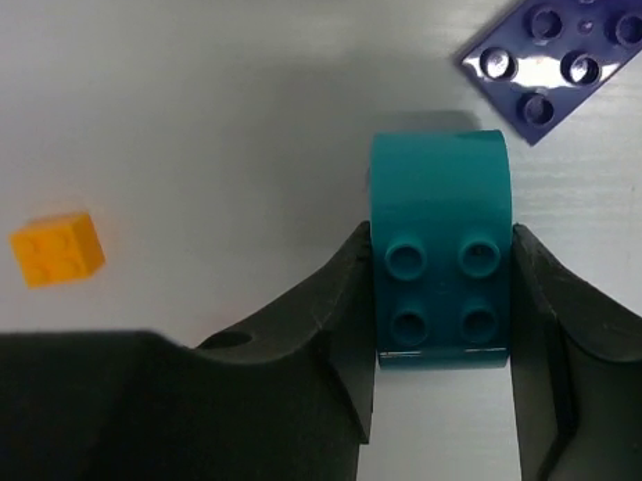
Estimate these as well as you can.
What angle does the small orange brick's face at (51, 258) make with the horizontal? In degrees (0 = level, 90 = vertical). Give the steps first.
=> Normal (right, down, forward): (-0.05, 0.40, -0.91)
Up: (-0.09, 0.38, -0.92)
Result: 3 deg
